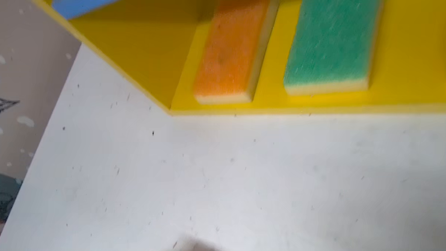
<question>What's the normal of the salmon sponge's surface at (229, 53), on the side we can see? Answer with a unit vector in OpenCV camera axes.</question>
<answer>x=-0.55, y=-0.47, z=-0.69</answer>
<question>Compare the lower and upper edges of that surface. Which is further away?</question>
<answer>Upper.</answer>
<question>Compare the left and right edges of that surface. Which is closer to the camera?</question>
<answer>Right.</answer>
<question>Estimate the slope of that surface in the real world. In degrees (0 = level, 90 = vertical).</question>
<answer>2°.</answer>
